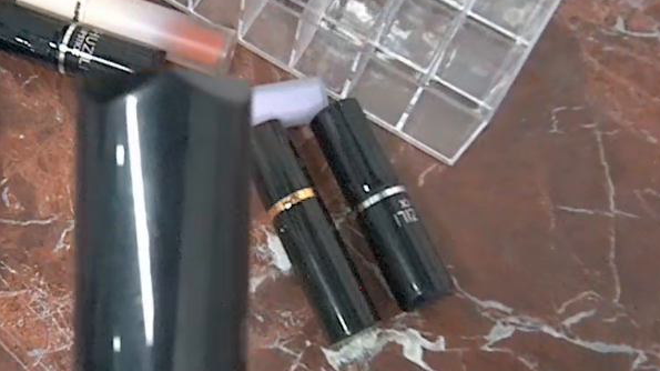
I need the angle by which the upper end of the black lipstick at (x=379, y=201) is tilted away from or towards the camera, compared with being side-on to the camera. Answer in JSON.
{"direction": "away", "degrees": 14}
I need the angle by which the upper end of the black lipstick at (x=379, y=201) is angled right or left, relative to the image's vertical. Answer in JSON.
{"direction": "left", "degrees": 27}
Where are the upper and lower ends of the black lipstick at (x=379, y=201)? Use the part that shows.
(x=329, y=104) and (x=430, y=303)
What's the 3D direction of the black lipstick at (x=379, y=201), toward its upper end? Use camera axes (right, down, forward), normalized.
[-0.43, -0.86, 0.28]
